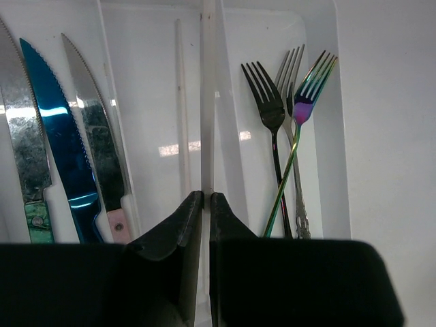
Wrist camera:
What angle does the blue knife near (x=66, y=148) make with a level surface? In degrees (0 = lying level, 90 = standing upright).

0°.

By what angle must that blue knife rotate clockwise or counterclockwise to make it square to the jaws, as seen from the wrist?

Turn it 16° clockwise.

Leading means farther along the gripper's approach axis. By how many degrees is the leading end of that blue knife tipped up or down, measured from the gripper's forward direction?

50° up.

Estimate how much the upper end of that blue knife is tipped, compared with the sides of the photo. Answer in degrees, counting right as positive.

-18

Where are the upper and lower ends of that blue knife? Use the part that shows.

(x=31, y=38) and (x=97, y=244)

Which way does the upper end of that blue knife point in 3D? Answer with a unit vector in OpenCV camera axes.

[-0.21, -0.96, -0.17]

